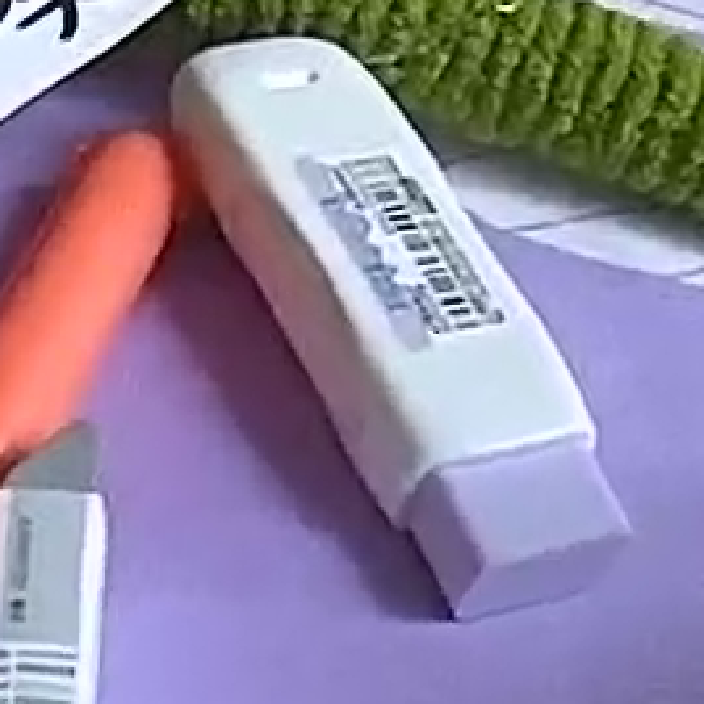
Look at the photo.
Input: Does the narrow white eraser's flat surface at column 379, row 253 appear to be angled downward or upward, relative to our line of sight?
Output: upward
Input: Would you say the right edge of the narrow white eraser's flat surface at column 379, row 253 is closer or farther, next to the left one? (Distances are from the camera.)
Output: farther
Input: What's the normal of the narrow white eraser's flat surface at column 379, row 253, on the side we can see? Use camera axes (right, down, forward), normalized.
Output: [0.19, -0.64, -0.75]
